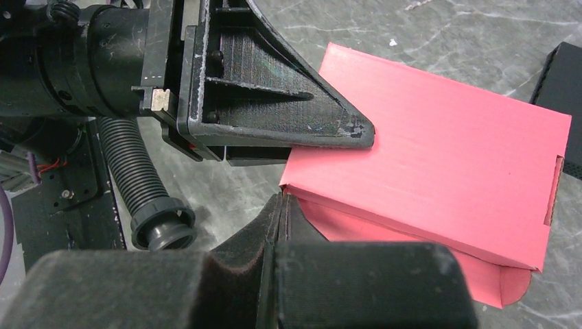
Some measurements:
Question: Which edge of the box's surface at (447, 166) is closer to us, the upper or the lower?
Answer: The lower edge.

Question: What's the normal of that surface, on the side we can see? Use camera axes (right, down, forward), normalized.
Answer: x=-0.03, y=-0.17, z=-0.98

